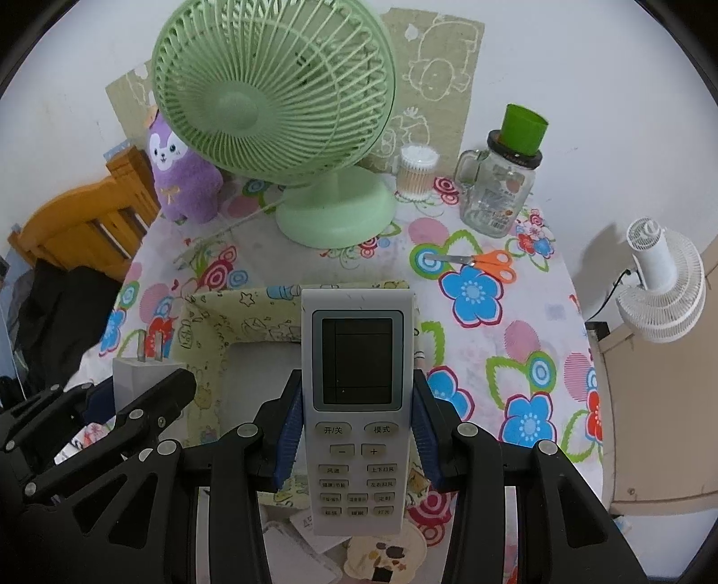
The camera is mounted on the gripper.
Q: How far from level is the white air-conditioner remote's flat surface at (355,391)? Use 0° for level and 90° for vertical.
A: 26 deg
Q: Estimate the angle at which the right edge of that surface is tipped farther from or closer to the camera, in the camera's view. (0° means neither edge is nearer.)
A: Farther from the camera by 1 deg
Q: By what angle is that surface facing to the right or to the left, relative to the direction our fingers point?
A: To the right by 1 deg
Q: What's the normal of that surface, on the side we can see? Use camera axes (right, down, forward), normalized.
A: x=0.02, y=-0.09, z=-1.00
